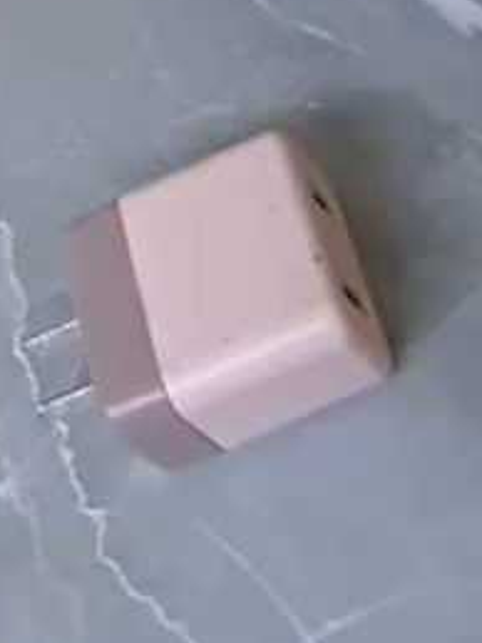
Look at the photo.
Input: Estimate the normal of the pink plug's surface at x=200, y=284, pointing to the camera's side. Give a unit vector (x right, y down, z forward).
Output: [-0.38, -0.35, -0.86]
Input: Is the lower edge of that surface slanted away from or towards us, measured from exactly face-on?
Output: towards us
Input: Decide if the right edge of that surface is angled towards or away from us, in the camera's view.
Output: towards us
